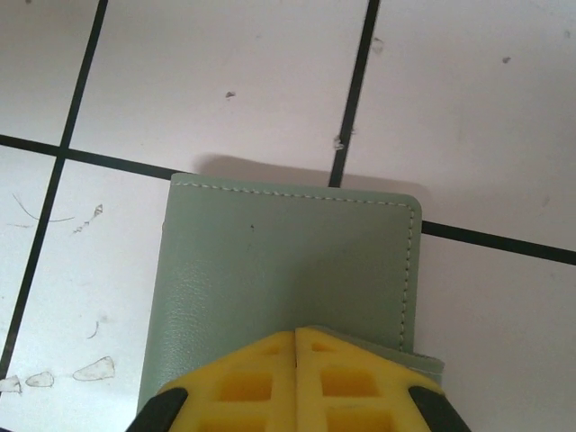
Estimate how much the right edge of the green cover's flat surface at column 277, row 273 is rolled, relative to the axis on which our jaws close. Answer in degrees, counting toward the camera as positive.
4
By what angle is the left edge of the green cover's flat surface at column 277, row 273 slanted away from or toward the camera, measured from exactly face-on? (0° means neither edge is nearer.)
Away from the camera by 7 degrees
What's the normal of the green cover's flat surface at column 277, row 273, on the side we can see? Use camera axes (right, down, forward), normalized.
x=-0.09, y=-0.13, z=-0.99
